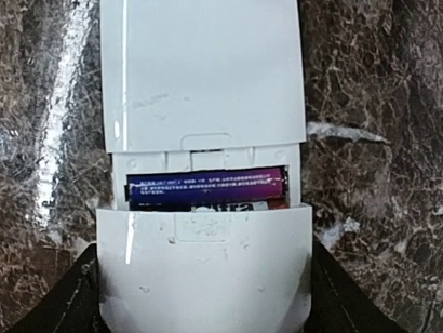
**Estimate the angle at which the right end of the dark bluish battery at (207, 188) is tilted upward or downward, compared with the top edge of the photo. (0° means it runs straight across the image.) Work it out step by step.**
Ends: right (286, 182); left (127, 191)
Result: 3° up.

